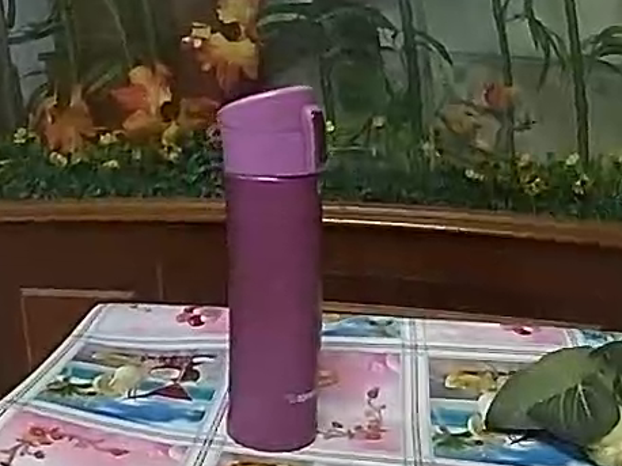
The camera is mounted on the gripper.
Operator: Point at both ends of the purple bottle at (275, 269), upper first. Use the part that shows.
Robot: (265, 87) and (270, 451)
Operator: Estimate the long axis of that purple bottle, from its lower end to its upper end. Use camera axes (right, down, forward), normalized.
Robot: [0.01, -0.97, -0.23]
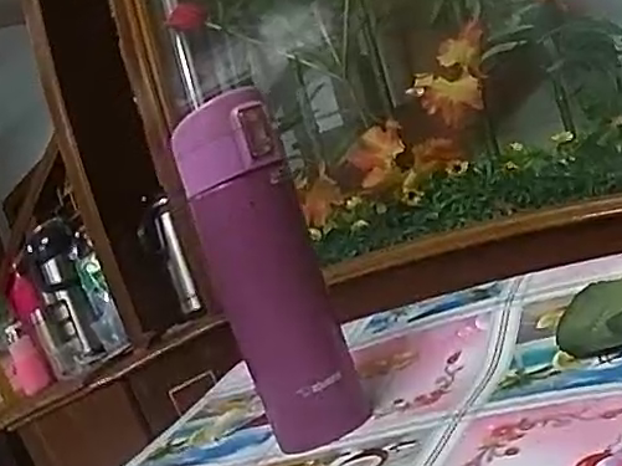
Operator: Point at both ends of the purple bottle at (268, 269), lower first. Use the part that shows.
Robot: (331, 441) and (214, 96)
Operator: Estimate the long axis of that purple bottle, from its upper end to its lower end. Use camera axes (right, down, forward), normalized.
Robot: [0.33, 0.94, 0.08]
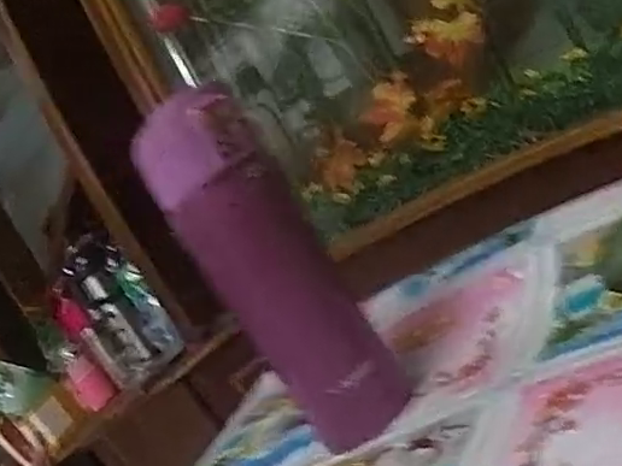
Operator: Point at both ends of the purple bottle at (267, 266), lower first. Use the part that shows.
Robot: (381, 431) and (164, 100)
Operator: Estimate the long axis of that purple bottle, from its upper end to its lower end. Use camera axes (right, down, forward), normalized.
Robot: [0.54, 0.83, 0.11]
